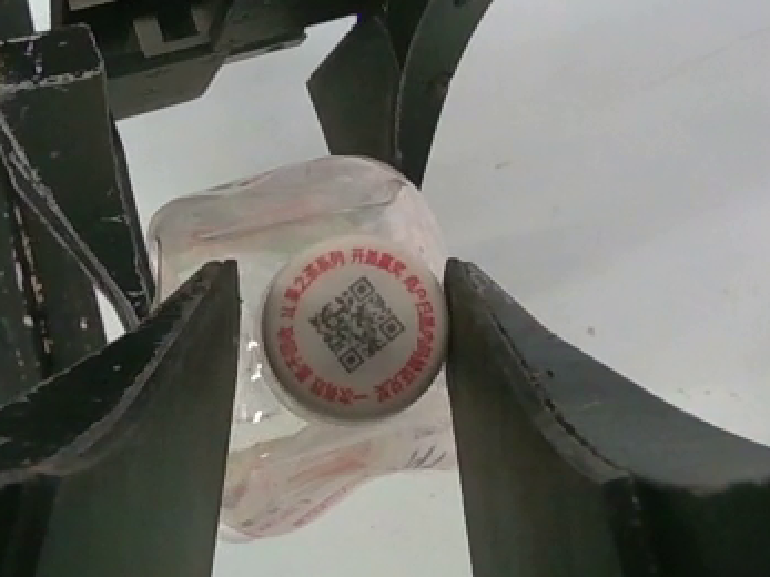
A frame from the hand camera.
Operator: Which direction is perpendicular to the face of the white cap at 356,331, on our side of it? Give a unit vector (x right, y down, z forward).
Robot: x=0.21, y=-0.07, z=-0.97
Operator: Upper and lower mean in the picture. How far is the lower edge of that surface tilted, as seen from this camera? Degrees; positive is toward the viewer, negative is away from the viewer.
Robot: 1
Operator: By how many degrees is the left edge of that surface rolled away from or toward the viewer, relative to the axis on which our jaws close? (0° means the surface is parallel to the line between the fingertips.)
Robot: 10° toward
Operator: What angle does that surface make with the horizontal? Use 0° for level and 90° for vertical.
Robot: 11°
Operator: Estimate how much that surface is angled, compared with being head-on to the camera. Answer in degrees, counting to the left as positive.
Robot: -11
